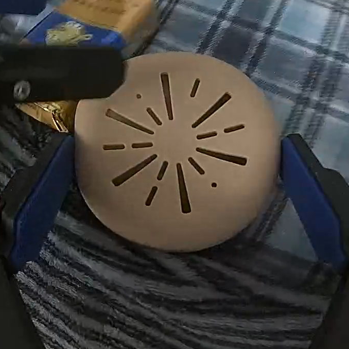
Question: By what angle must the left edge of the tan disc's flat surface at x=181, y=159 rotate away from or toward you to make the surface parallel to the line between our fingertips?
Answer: Turn it 3° toward me.

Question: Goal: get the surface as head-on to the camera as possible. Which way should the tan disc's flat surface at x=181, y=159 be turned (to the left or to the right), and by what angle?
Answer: Turn it 2° to the right.

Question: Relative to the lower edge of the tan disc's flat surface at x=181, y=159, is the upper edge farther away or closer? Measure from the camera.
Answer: Farther away.

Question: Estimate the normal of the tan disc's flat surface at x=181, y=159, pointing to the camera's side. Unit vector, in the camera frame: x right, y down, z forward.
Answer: [-0.05, -0.20, -0.98]

